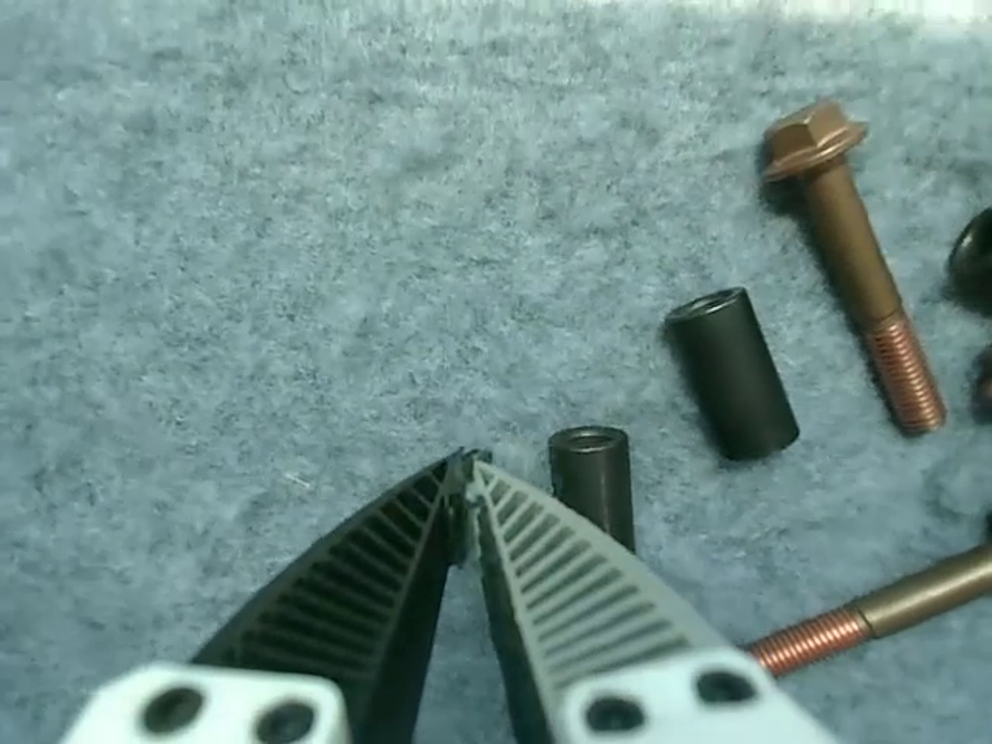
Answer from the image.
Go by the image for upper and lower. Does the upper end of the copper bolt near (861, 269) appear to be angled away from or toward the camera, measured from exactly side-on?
toward the camera
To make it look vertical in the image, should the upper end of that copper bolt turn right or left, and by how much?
turn it right by 22 deg
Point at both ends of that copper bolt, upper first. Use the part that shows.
(796, 112) and (927, 431)
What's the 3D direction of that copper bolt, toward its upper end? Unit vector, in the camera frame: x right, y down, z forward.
[-0.49, -0.83, -0.27]
